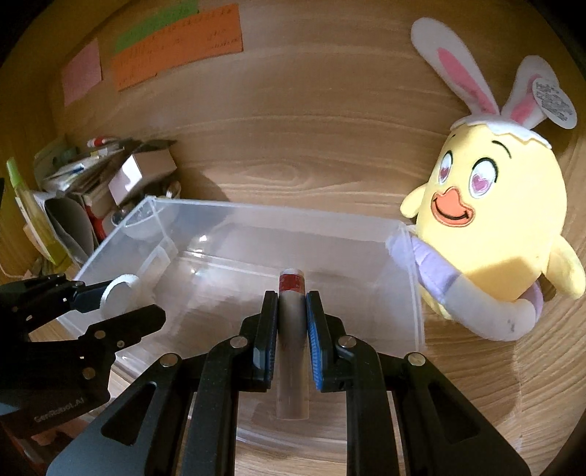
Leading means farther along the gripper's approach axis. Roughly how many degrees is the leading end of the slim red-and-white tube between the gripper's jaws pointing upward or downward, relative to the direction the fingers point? 37 deg upward
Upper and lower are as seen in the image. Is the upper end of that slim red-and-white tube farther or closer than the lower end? farther
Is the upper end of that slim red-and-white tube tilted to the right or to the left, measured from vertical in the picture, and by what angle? 0 deg
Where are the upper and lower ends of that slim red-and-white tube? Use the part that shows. (291, 269) and (293, 419)
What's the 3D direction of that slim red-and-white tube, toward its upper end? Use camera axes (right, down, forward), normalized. x=-0.01, y=-0.77, z=0.63
